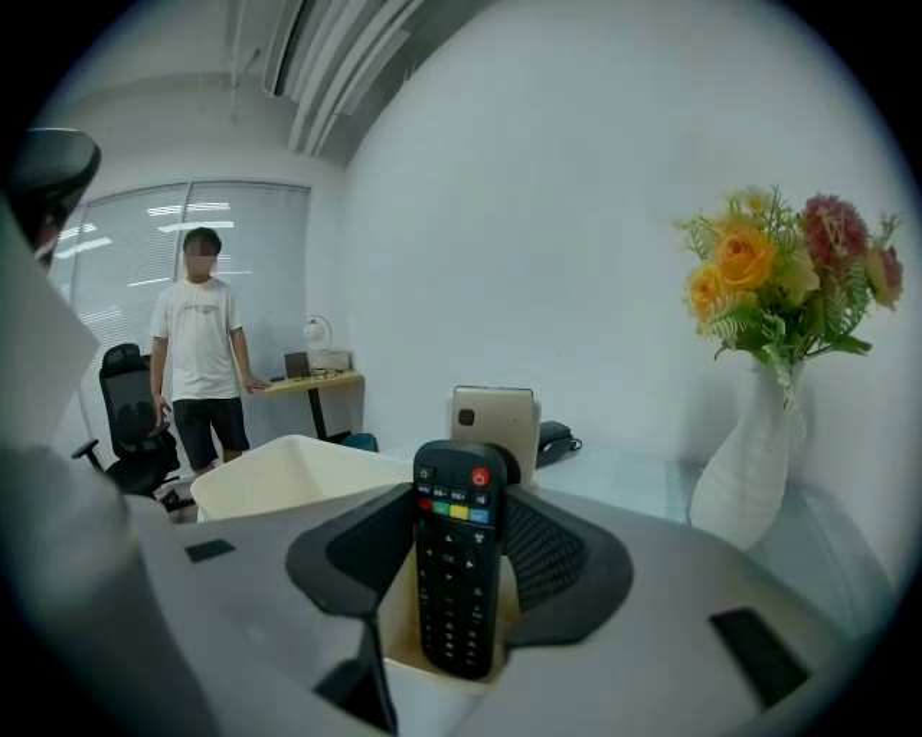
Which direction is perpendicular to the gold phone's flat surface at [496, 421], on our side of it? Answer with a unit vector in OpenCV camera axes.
[-0.21, -0.11, -0.97]
